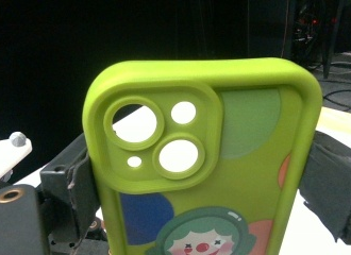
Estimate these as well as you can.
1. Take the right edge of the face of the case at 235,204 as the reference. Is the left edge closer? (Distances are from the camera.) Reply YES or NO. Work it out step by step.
Normal (right, down, forward): [0.09, 0.40, -0.91]
Result: YES
